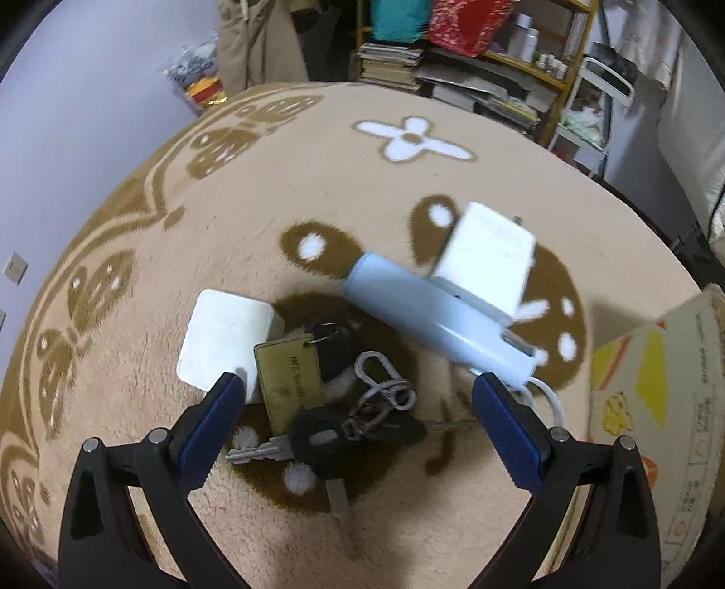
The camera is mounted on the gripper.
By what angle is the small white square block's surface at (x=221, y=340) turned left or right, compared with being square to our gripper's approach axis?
left by 1°

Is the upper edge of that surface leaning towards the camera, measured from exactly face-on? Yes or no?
no

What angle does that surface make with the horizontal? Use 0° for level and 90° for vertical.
4°

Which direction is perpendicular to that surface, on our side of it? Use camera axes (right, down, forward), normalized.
(0.01, -0.35, -0.93)

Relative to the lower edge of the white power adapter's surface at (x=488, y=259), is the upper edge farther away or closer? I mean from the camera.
farther away

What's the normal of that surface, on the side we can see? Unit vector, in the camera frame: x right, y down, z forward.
(0.00, -0.37, -0.93)

